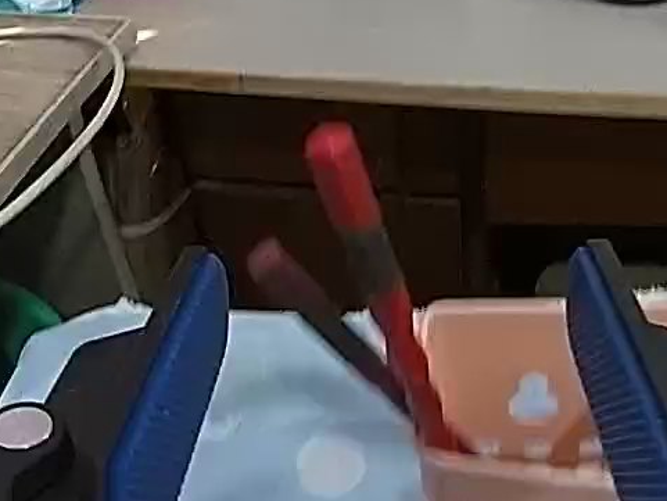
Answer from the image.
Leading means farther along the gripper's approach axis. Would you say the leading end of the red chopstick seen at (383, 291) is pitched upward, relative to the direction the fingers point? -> no
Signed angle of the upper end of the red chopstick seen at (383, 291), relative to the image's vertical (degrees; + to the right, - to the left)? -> -20
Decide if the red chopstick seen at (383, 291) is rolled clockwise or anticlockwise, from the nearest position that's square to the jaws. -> anticlockwise
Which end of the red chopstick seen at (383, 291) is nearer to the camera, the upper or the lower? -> upper
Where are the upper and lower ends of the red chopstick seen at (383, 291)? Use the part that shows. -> (324, 123) and (445, 457)
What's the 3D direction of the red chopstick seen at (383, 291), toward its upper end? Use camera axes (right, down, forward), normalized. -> [-0.27, -0.68, -0.68]
